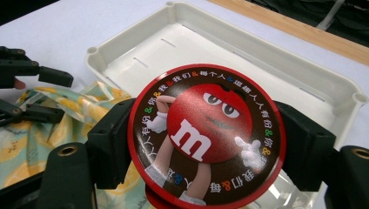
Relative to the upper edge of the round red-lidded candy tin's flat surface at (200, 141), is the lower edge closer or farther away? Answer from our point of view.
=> closer
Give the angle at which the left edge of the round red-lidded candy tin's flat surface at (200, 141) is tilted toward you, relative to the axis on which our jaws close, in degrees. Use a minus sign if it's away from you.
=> 0
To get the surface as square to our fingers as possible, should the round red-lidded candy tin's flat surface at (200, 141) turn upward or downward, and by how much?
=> turn it 45 deg down
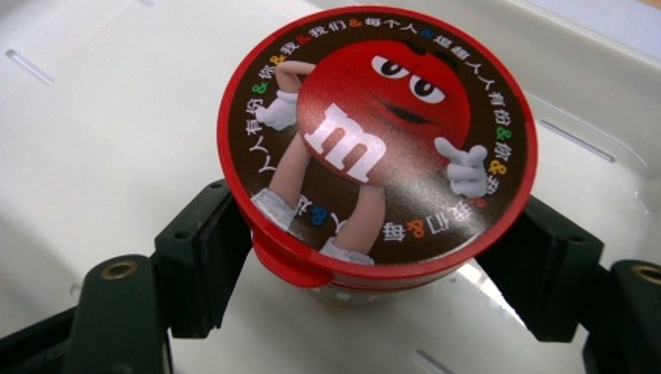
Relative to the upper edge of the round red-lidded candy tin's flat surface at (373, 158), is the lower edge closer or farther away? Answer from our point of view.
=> closer
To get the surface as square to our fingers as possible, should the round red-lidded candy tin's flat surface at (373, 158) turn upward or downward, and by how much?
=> turn it 38 deg down
